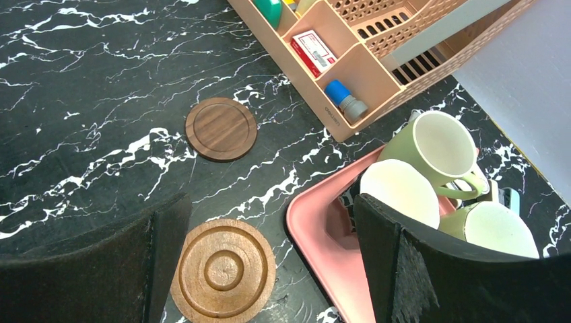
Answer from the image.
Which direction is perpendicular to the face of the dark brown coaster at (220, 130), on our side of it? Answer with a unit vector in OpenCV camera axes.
(0.26, -0.37, -0.89)
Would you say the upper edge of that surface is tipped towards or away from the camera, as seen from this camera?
away
